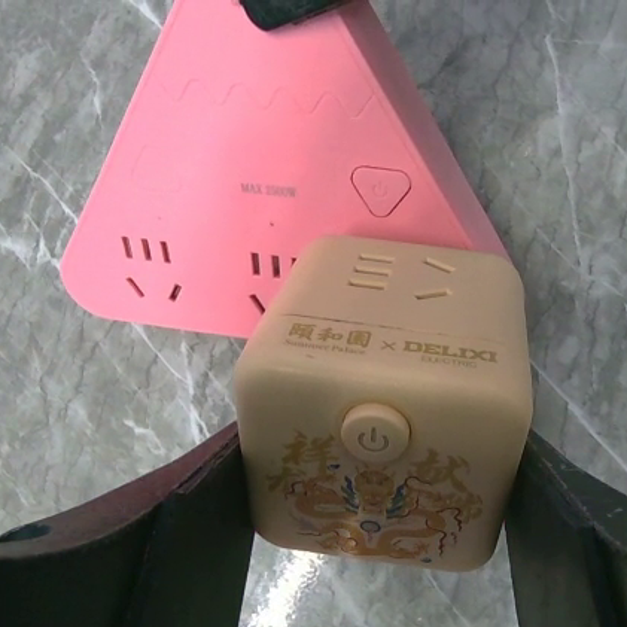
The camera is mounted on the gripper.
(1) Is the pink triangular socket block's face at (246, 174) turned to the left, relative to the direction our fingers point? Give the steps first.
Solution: Normal (right, down, forward): (-0.29, 0.42, -0.86)
Fingers: (0.12, -0.72, 0.69)
Result: Yes
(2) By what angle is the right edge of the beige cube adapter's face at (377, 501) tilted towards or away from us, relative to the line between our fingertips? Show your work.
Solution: Normal (right, down, forward): (-0.22, 0.47, -0.85)
Line between the fingertips: (0.99, 0.00, -0.17)
Result: 4° towards
